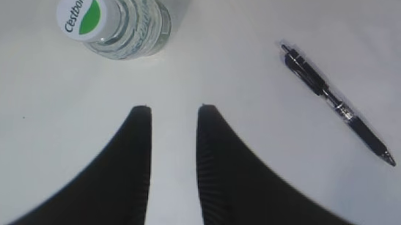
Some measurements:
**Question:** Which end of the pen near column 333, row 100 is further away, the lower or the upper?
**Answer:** Lower

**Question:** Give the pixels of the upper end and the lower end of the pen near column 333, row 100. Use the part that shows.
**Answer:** column 280, row 45 and column 395, row 165

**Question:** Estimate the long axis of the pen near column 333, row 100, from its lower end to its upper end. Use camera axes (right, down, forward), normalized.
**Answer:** [-0.67, -0.73, -0.10]

